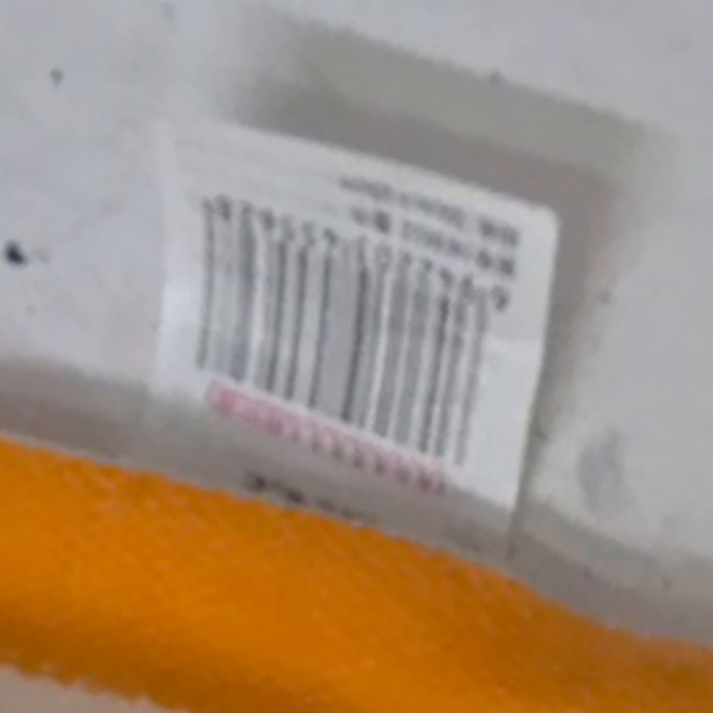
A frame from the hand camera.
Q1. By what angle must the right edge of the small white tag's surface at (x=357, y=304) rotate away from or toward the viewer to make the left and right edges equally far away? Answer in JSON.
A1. {"turn": "away", "degrees": 22}

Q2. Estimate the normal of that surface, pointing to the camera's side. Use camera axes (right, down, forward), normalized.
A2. (-0.38, -0.07, -0.92)

